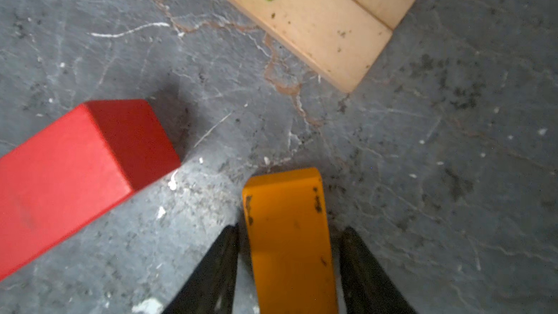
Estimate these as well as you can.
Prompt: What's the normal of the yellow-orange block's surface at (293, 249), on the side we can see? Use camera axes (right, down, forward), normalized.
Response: (-0.06, 0.25, -0.97)

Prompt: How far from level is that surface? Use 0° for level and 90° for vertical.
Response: 1°

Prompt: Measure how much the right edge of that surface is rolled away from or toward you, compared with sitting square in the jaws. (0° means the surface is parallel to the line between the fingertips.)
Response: toward by 1°

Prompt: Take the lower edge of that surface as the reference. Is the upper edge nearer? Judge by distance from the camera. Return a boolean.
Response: true

